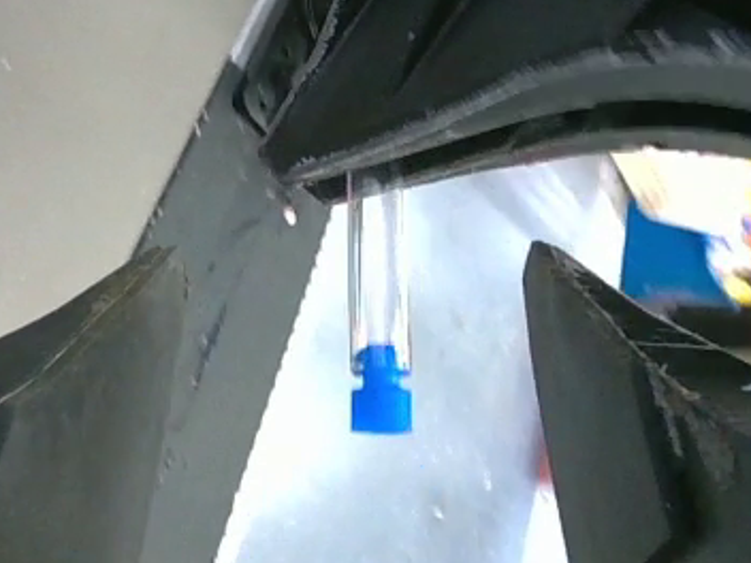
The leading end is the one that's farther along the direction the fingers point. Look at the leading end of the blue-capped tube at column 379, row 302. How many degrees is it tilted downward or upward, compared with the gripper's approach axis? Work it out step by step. Ends: upper column 377, row 177; lower column 381, row 433
Axis, lower to upper (right, down, forward): (-0.01, -0.97, 0.24)
Fingers: (-0.01, -0.85, 0.53)
Result: Up by 18°
